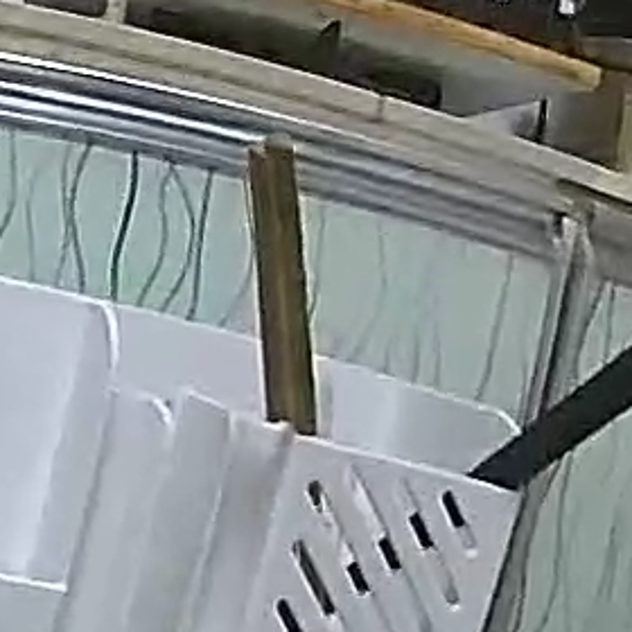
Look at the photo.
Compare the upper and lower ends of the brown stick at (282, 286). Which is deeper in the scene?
The lower end.
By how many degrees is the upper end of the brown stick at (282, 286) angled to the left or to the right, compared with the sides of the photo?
To the left by 5 degrees.
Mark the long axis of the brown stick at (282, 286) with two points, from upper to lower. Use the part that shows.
(268, 140) and (291, 432)
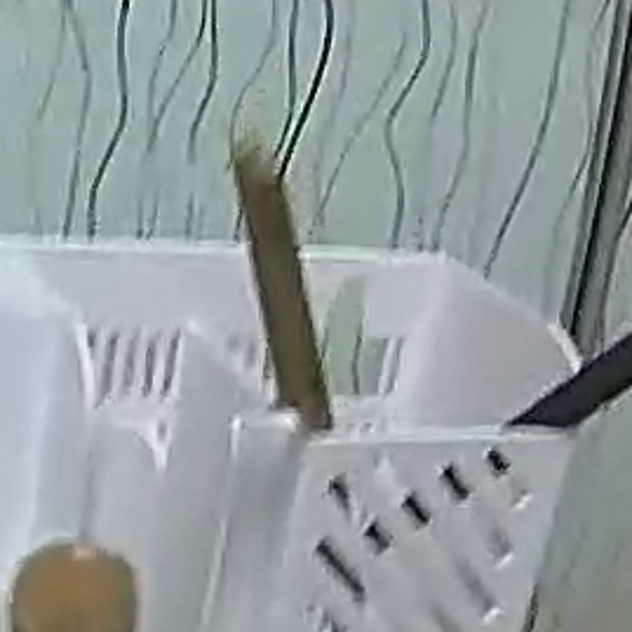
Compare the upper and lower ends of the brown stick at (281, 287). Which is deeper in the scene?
The lower end.
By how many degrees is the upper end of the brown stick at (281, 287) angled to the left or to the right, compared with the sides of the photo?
To the left by 11 degrees.
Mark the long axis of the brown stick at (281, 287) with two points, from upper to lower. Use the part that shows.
(250, 140) and (310, 435)
